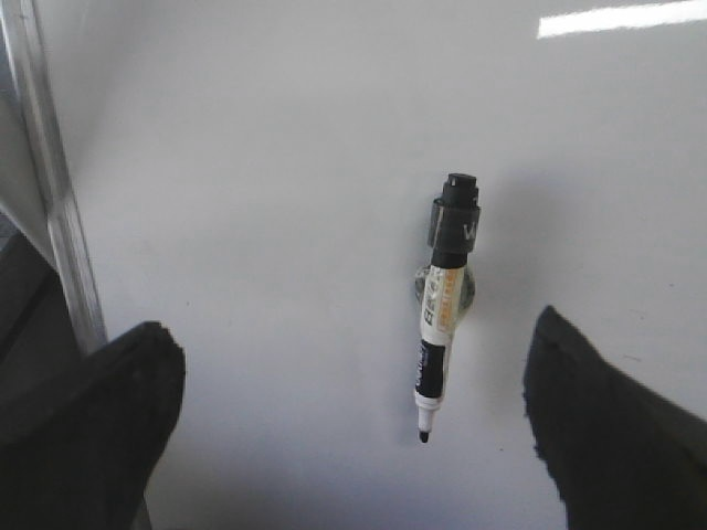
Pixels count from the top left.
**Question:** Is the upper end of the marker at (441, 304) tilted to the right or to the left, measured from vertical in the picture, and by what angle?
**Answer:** right by 8°

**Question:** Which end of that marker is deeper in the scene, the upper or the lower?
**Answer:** lower

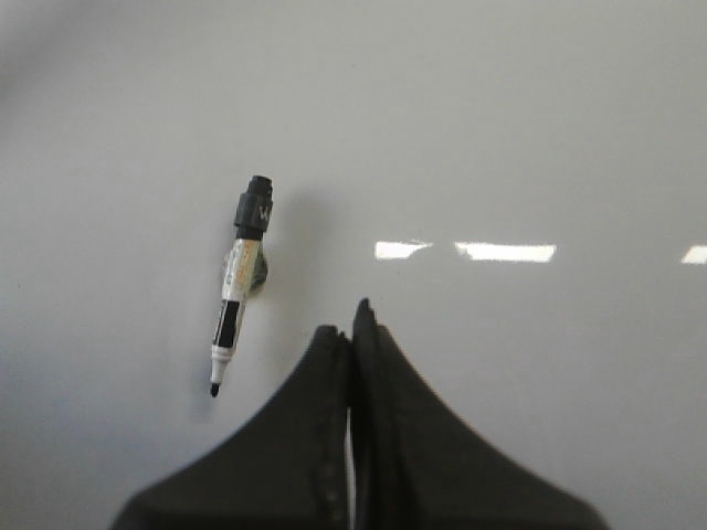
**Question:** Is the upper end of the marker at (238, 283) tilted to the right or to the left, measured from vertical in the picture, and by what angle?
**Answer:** right by 13°

